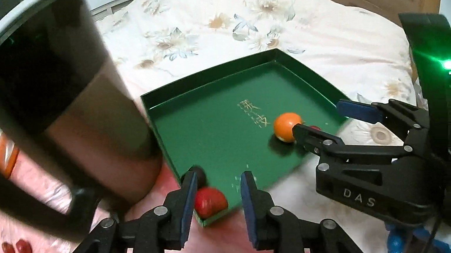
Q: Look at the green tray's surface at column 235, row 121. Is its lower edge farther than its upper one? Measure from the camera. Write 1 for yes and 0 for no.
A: 0
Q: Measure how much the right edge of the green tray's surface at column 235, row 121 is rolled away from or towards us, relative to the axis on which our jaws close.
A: Towards by 3°
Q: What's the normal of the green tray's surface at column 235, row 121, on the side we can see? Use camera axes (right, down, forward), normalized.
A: x=-0.01, y=-0.64, z=-0.77
